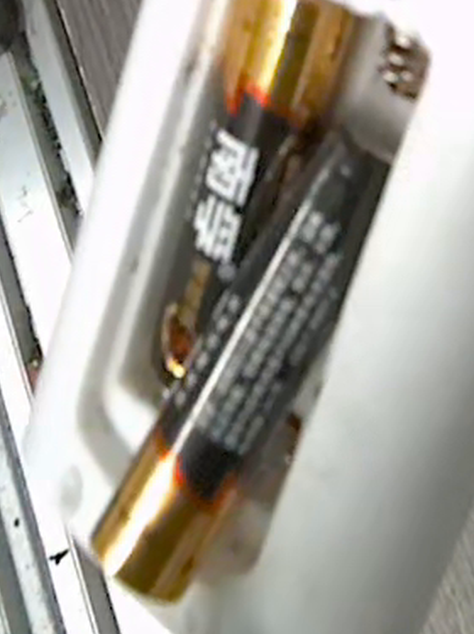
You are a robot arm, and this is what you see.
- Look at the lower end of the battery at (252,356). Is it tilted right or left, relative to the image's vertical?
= Left.
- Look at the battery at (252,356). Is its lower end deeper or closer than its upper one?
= Deeper.
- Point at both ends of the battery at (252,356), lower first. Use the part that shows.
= (133,590) and (359,144)
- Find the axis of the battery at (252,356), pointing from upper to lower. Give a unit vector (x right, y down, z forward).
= x=-0.46, y=0.84, z=0.30
